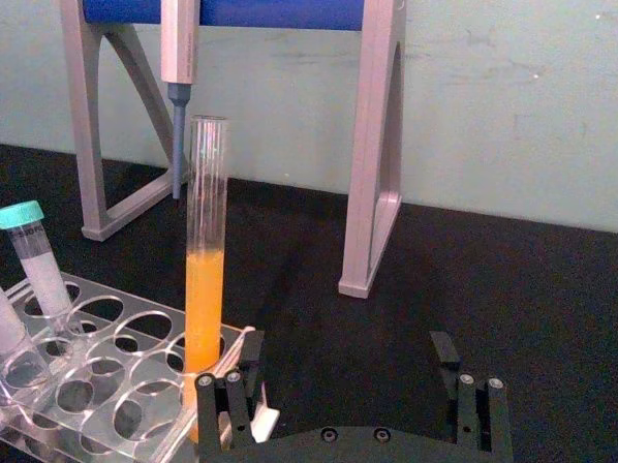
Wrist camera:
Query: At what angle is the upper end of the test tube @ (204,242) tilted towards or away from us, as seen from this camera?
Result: 22° towards.
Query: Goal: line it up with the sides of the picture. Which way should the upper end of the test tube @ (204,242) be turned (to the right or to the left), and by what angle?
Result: Turn it 1° left.
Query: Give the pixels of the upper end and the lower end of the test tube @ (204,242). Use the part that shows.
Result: (206,116) and (203,373)
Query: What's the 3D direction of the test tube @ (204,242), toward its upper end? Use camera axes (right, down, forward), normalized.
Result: x=0.08, y=-0.95, z=-0.30
